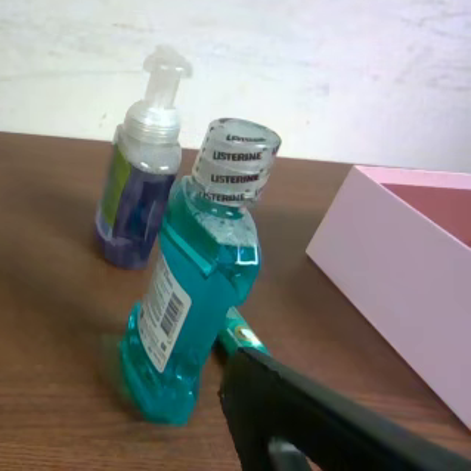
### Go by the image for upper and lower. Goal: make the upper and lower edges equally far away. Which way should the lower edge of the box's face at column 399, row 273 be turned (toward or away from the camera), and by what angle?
Turn it 2 degrees away from the camera.

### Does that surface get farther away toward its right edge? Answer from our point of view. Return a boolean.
False

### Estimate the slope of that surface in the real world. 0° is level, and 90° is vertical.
88 degrees.

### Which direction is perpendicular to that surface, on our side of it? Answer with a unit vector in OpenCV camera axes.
(-0.90, -0.05, -0.44)

